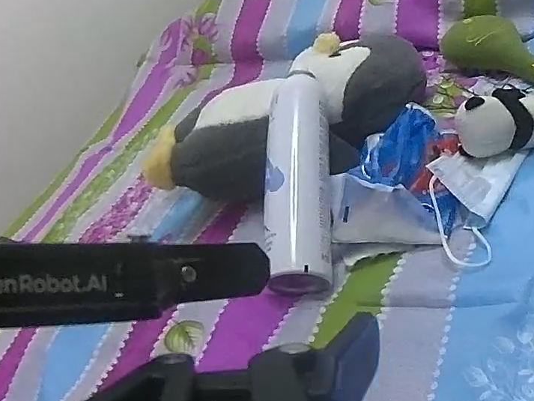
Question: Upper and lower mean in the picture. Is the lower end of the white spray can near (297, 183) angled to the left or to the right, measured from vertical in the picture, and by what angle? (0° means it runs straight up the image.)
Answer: 0°

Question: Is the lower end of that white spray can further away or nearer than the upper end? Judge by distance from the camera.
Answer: nearer

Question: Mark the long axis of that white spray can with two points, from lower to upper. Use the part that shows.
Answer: (299, 295) and (300, 71)

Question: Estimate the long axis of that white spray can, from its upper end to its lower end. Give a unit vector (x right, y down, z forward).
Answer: (-0.03, 0.87, -0.49)

